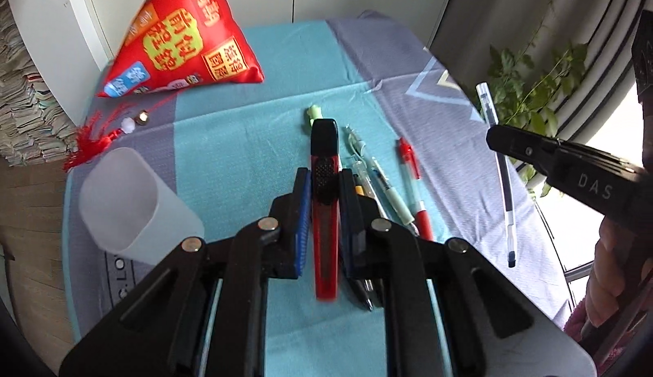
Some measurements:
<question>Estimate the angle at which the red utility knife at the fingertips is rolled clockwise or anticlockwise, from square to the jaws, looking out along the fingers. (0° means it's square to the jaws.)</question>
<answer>1° anticlockwise</answer>
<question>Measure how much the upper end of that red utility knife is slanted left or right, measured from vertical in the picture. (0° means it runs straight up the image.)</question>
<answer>1° left</answer>
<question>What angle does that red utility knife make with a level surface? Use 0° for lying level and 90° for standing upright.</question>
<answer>18°</answer>
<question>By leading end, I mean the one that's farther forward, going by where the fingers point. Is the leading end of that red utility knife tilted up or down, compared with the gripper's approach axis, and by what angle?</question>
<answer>53° up</answer>
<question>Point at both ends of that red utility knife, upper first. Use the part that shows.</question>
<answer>(324, 118) and (327, 300)</answer>
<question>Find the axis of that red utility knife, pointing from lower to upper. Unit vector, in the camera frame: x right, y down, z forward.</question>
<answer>x=-0.01, y=-1.00, z=0.07</answer>
